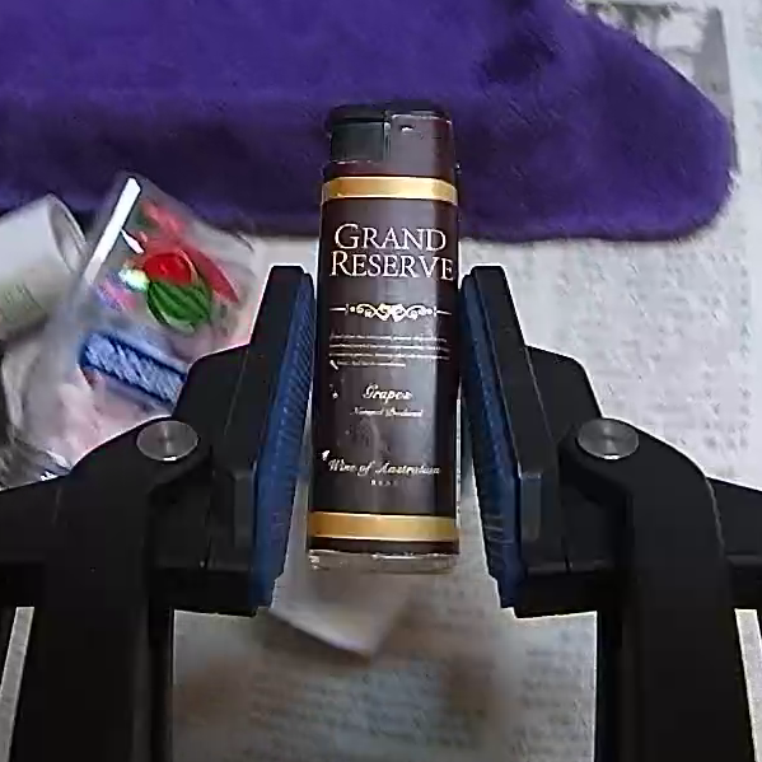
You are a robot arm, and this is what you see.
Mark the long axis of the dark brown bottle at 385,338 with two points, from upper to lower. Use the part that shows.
392,103 and 377,570

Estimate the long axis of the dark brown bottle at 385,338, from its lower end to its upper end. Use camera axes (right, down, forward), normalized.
x=0.03, y=-0.99, z=0.10

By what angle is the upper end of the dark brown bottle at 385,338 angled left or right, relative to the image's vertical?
right by 2°

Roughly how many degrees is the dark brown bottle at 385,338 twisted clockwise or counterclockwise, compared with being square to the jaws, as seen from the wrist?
clockwise by 2°

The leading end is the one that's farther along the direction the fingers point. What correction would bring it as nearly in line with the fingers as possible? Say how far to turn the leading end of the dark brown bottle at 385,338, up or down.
turn it down by 48°

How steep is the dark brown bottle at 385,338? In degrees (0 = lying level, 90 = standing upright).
8°

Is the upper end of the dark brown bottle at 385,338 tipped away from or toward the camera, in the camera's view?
away from the camera

